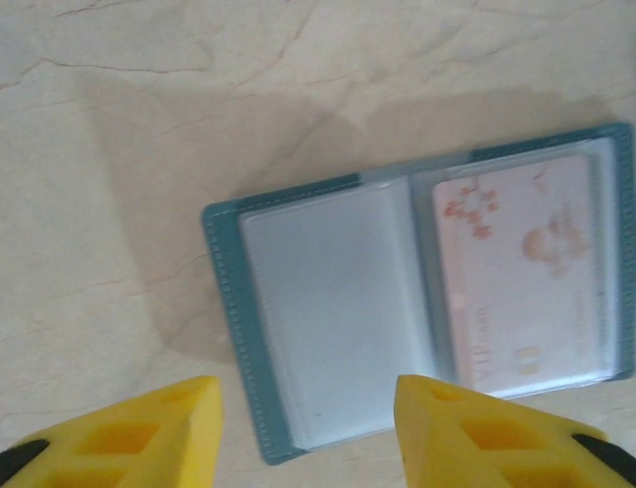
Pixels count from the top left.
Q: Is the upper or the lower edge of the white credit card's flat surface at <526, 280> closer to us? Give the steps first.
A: Normal (right, down, forward): (0.05, 0.22, -0.97)
Result: Upper.
